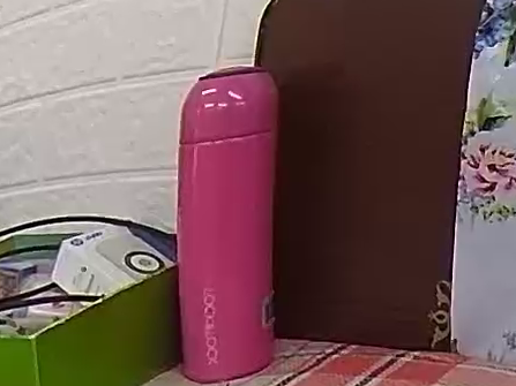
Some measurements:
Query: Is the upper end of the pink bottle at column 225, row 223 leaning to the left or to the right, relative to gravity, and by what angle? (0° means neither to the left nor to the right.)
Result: to the right by 2 deg
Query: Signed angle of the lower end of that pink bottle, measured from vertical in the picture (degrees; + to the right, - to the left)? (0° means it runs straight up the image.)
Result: -2
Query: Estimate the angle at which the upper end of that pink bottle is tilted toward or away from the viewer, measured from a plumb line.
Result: away from the viewer by 5 deg
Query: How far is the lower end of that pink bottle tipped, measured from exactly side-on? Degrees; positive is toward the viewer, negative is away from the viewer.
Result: -7
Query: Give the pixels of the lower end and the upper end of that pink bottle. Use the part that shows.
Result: column 227, row 381 and column 237, row 67
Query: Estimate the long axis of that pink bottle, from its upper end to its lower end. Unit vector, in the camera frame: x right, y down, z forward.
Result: [0.03, 1.00, 0.09]
